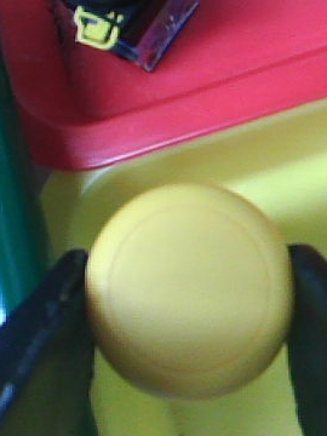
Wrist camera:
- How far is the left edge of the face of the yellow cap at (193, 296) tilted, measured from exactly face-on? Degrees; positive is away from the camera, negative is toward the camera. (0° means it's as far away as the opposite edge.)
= 1
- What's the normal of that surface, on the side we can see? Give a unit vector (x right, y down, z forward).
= x=-0.06, y=-0.16, z=-0.99
